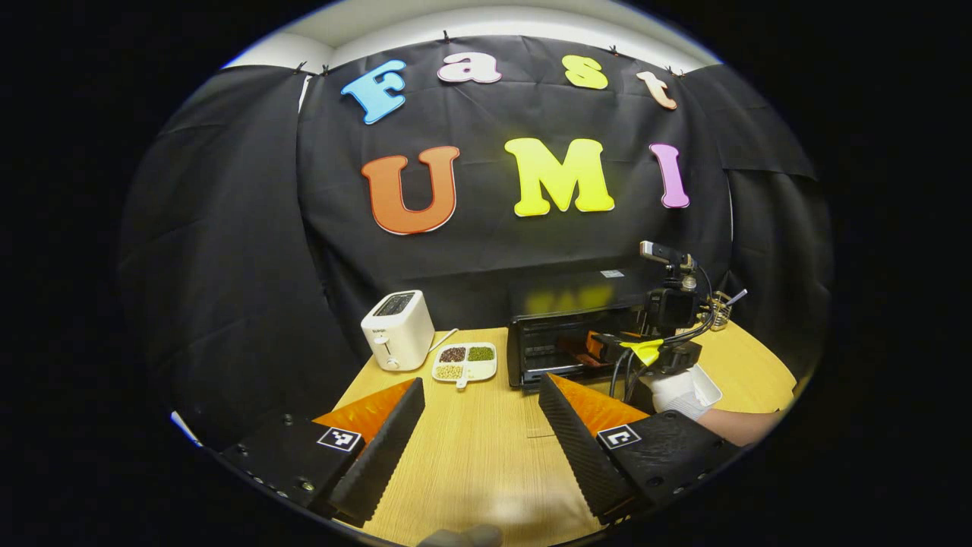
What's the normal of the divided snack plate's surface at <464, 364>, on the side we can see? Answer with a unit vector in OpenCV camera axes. x=-0.08, y=-0.93, z=-0.36
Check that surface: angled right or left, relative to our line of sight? Left
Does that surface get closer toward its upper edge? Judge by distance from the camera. No
